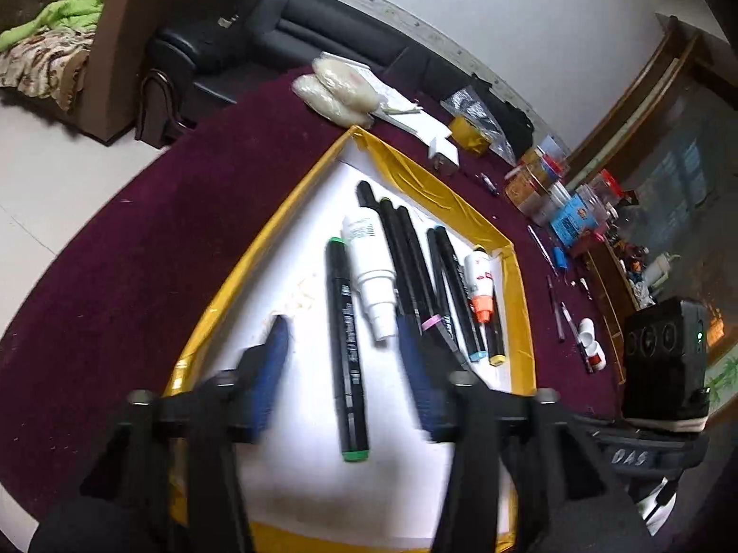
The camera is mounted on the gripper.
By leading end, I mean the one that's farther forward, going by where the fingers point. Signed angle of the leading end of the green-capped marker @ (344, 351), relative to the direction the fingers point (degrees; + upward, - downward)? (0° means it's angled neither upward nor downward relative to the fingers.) 39
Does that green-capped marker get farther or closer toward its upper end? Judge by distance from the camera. Farther
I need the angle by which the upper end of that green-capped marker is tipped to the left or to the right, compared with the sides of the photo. To the left by 6 degrees
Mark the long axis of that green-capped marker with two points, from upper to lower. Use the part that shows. (333, 238) and (356, 462)
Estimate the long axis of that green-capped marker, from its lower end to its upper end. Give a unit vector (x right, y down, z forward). (-0.14, -0.86, 0.49)
